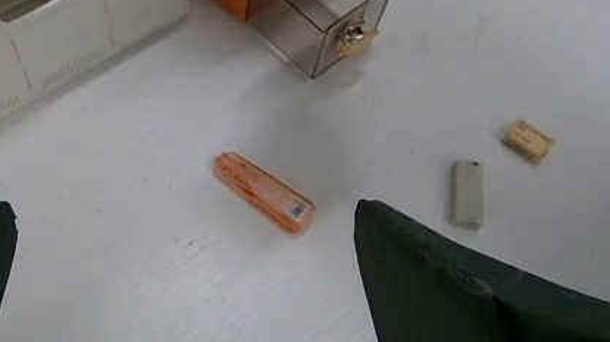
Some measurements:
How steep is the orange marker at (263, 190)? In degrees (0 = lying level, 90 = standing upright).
5 degrees.

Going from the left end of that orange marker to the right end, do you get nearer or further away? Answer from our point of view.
Nearer.

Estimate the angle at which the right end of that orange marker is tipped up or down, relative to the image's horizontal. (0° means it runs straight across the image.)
35 degrees down.

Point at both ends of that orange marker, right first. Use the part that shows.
(310, 223) and (217, 158)

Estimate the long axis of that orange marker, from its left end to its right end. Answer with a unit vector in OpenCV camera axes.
[0.81, 0.54, -0.22]

